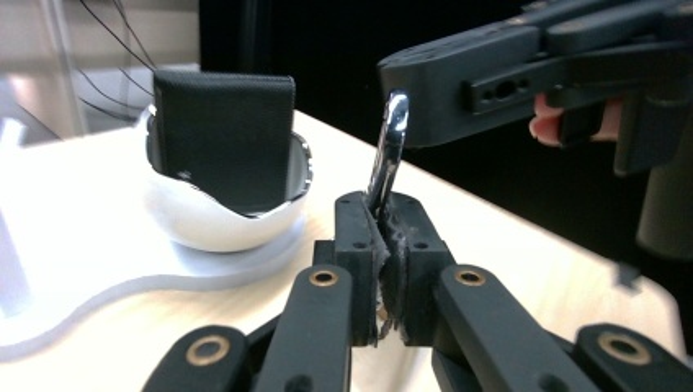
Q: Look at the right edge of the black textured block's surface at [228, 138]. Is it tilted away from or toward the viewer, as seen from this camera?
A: away
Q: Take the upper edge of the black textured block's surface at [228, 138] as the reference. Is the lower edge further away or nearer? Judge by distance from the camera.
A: further away
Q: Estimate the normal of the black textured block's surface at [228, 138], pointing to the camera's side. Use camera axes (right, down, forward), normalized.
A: (0.51, 0.45, -0.73)
